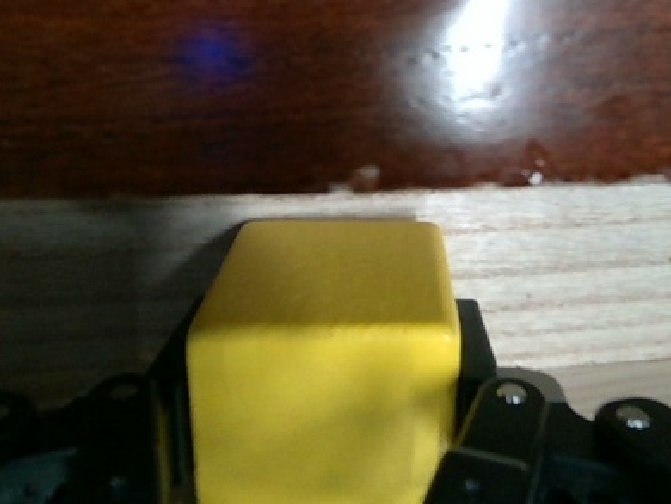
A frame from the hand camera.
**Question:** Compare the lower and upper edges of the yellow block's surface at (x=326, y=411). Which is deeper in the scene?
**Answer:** lower

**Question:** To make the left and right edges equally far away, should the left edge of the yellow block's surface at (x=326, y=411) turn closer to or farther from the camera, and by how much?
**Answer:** turn it 1 deg closer to the camera

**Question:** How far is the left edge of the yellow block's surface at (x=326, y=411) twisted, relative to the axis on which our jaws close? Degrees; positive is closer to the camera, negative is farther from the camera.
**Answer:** 3

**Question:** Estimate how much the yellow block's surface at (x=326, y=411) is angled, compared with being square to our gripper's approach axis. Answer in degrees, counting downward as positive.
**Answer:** 2

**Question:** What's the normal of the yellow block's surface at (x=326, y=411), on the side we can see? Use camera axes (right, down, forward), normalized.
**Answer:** x=-0.01, y=0.37, z=-0.93

